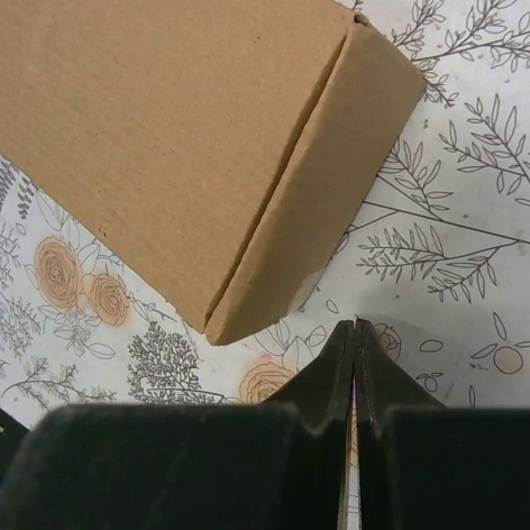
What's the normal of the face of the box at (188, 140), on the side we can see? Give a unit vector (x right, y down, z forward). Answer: (-0.56, 0.09, -0.82)
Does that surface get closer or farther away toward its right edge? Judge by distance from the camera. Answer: Closer
